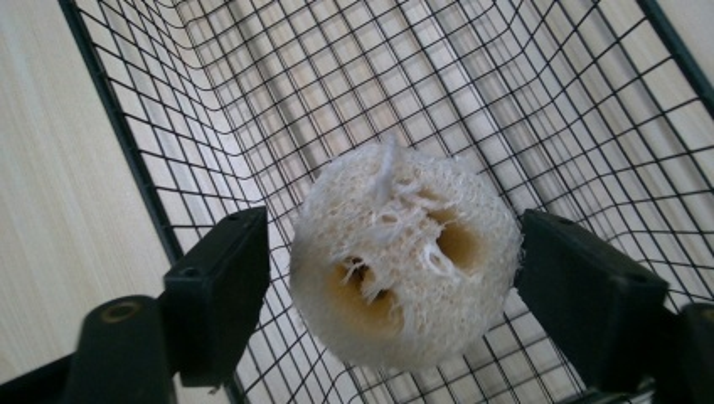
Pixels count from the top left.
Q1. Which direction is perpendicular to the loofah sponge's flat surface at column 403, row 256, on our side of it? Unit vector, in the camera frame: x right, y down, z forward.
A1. (0.00, 0.12, -0.99)

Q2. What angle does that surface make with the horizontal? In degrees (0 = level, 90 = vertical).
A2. 13°

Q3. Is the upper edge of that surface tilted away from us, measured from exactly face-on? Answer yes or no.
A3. No

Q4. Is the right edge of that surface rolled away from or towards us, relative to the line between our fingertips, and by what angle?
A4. 0°

